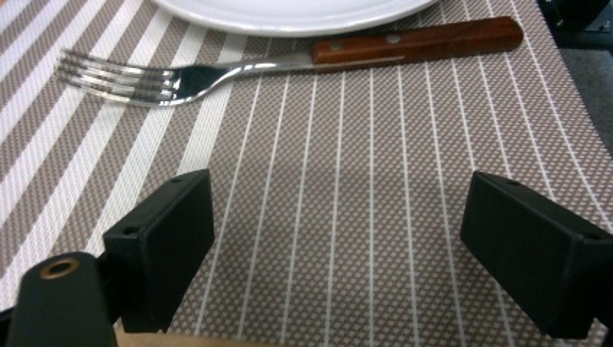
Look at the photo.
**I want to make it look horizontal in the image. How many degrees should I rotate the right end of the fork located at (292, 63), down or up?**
Turn it down by 9°

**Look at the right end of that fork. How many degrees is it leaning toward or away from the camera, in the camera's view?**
Toward by 1°

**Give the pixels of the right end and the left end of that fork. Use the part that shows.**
(523, 28) and (63, 99)

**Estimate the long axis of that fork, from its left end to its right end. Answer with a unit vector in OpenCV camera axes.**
(0.99, -0.15, -0.01)

